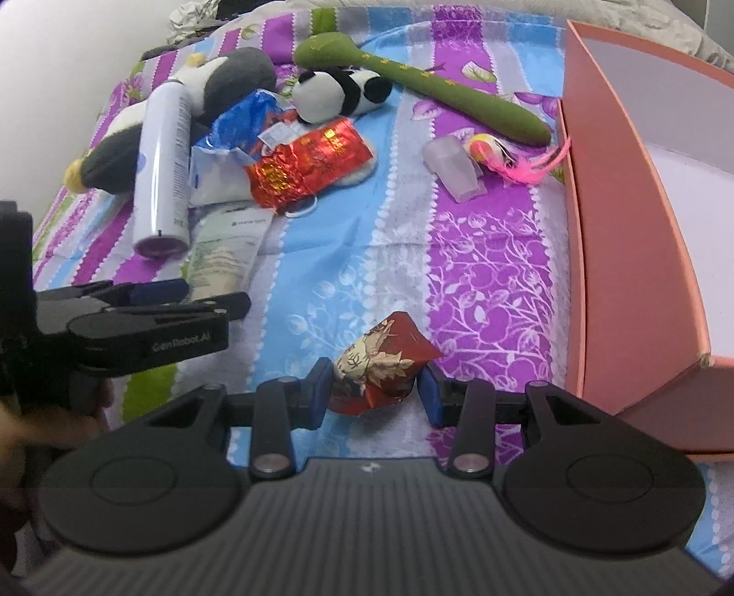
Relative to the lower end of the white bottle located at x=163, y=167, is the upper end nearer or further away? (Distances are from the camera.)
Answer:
further away
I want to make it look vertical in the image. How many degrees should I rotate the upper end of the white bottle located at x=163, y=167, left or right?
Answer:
turn it left by 5°
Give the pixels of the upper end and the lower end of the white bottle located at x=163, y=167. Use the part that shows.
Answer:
x=176, y=79 and x=161, y=257
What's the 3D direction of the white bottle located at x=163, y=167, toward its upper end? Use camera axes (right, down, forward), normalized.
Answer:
x=-0.21, y=-0.96, z=0.17
